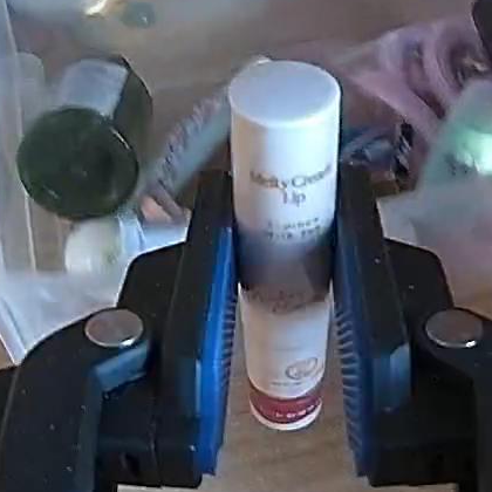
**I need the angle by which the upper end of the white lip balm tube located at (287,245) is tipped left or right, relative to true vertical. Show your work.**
Ends: upper (288,58); lower (287,431)
Axis, lower to upper (right, down, forward): [-0.03, -0.70, -0.72]
Up: [0.02, -0.58, -0.82]
Result: Left by 4°.

